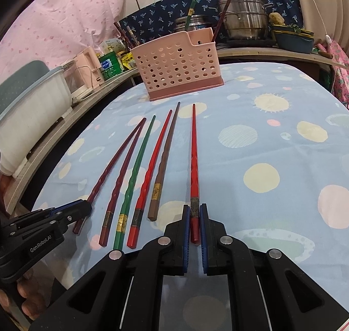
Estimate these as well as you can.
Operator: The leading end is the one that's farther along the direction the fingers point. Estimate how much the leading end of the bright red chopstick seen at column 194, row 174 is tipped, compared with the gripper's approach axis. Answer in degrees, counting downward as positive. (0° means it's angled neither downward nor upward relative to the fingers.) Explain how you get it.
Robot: Ends: upper column 193, row 103; lower column 195, row 244
Axis, lower to upper (right, down, forward): x=0.08, y=-0.70, z=0.71
Fingers: x=0.13, y=-0.22, z=0.97
Result: -32
